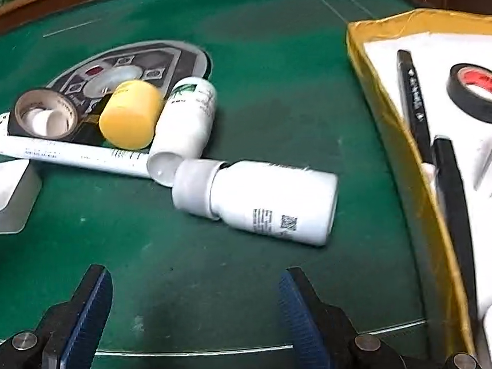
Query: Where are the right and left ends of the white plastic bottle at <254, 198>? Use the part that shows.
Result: <335, 212> and <173, 184>
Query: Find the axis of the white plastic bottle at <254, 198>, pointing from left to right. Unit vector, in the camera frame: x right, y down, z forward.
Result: [0.91, 0.14, -0.39]
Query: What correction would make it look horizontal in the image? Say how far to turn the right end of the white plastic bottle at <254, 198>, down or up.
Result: turn it up by 10°
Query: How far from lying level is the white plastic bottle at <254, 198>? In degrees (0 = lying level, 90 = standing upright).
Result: 6°
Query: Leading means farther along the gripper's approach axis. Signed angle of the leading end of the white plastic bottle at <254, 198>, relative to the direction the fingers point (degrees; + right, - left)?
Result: -57
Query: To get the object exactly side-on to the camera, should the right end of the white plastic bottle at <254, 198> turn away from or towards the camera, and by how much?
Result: turn it away from the camera by 22°
